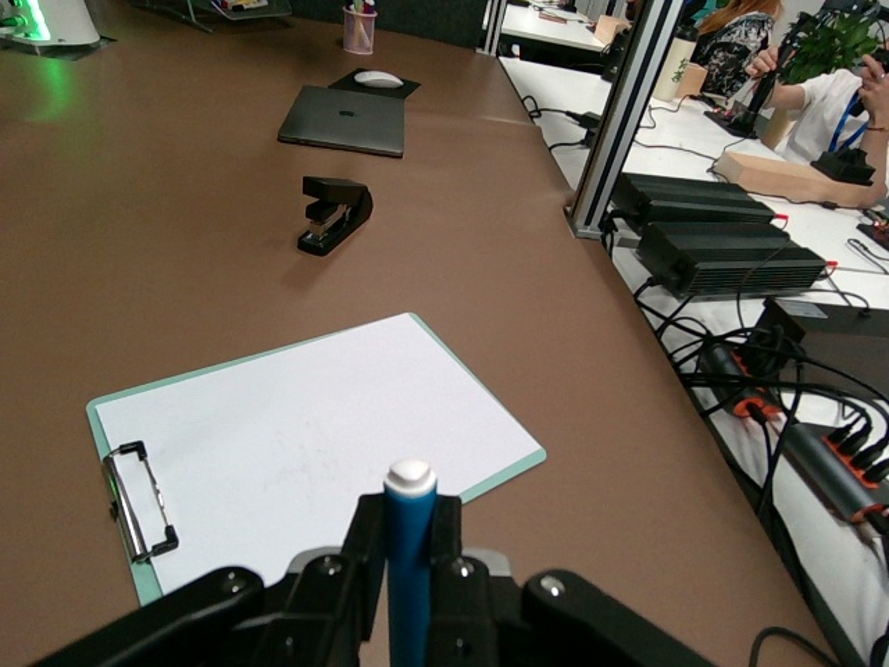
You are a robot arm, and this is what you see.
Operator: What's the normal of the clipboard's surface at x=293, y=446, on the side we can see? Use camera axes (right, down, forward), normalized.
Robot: (0.17, -0.77, -0.61)
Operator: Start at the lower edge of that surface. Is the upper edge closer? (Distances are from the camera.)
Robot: nope
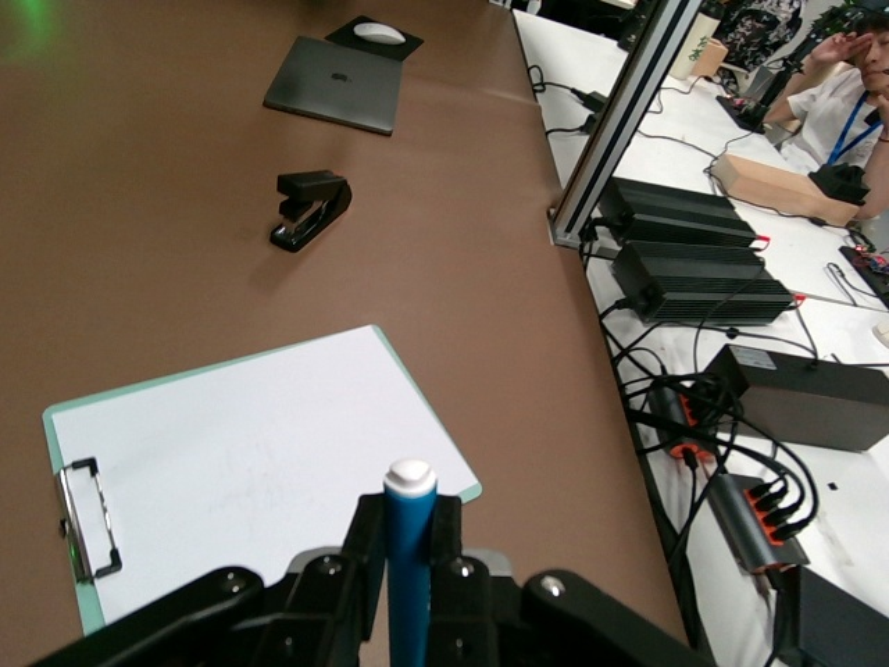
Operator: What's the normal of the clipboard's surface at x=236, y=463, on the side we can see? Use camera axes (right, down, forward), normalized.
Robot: (0.26, -0.67, -0.69)
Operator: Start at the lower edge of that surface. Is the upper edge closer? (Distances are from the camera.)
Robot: nope
